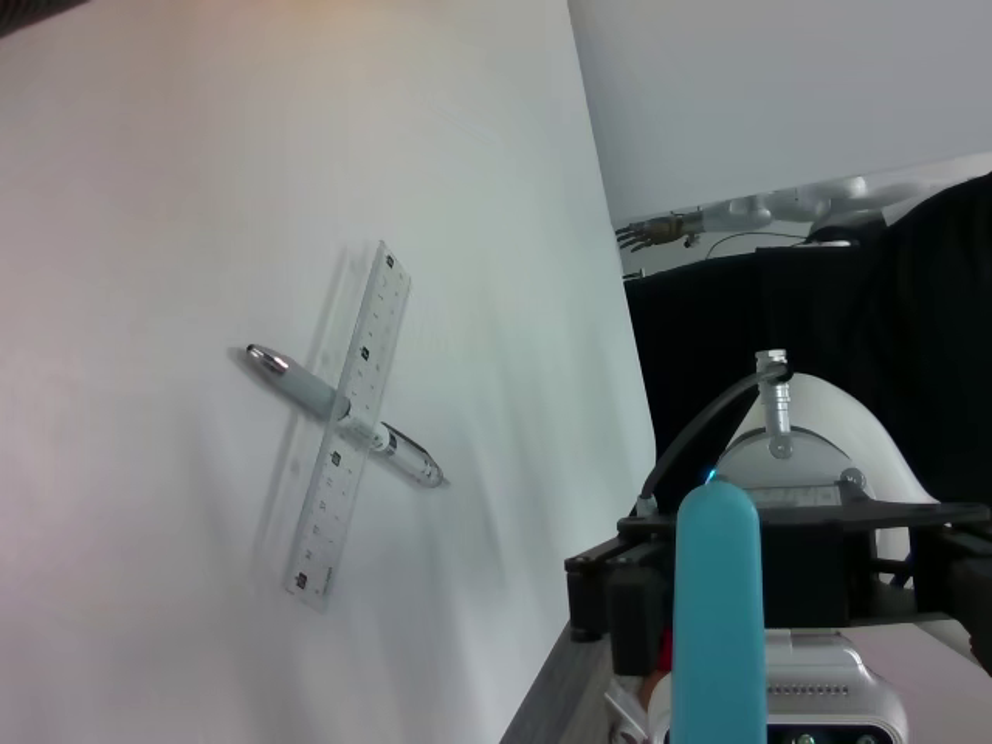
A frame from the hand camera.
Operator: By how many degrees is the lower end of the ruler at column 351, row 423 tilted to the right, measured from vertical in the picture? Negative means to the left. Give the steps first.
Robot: Ends: lower column 300, row 606; upper column 399, row 247
Result: -15
